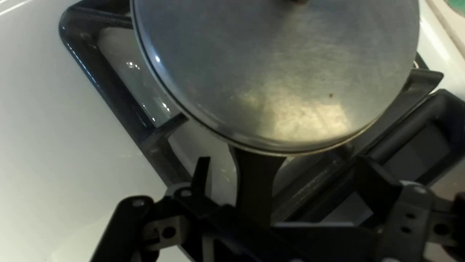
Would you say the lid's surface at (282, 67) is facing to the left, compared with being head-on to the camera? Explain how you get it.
Normal (right, down, forward): x=0.16, y=-0.02, z=-0.99
Result: no
